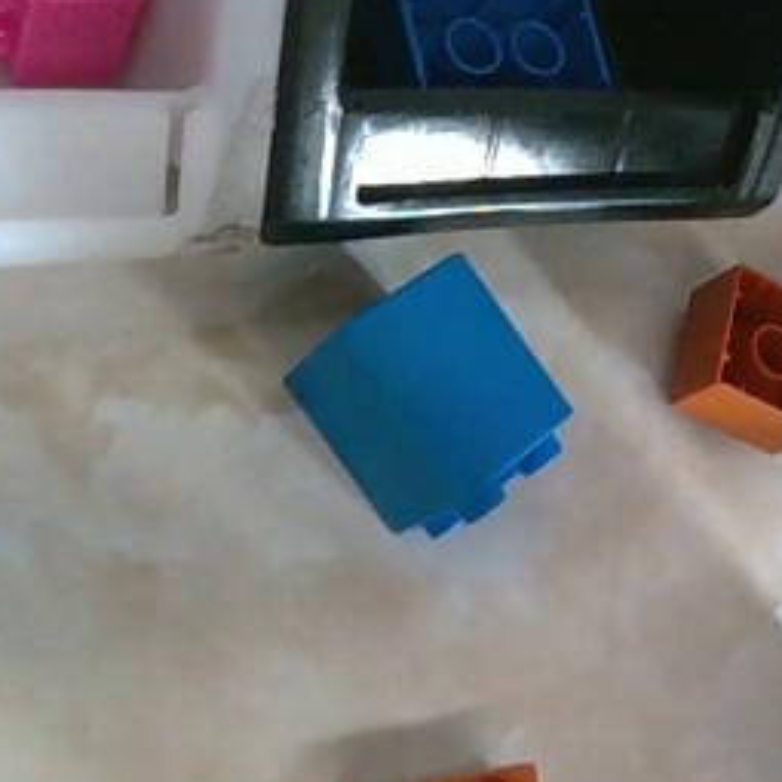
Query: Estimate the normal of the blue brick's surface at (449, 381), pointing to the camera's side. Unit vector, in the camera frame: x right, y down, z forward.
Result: x=0.34, y=-0.28, z=-0.90
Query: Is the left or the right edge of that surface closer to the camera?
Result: The left edge
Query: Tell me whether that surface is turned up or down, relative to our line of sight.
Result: Up
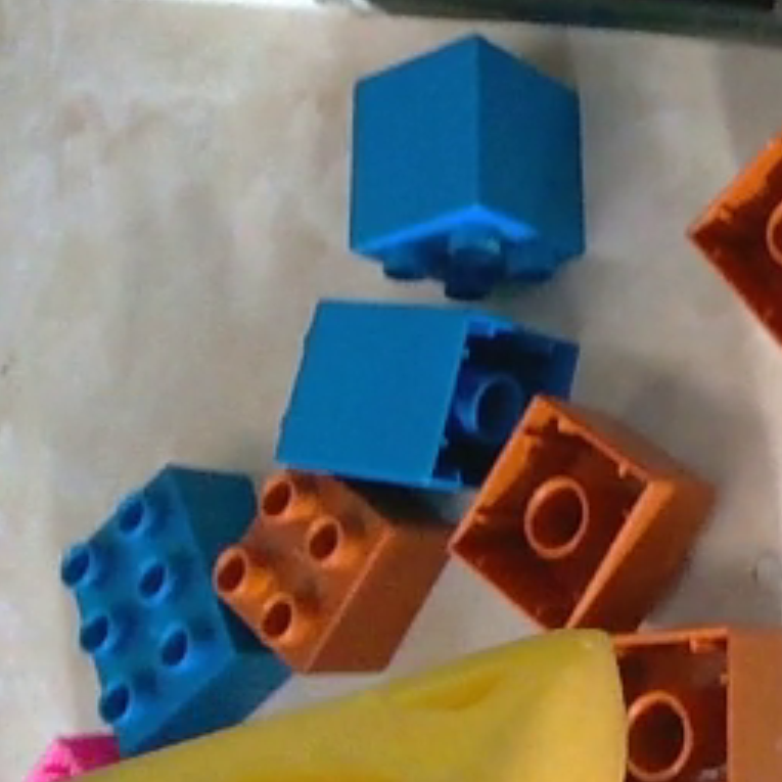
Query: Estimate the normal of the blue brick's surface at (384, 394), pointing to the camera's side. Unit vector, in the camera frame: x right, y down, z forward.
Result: x=-0.71, y=-0.21, z=-0.68
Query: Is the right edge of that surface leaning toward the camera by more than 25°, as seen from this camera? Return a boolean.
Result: True
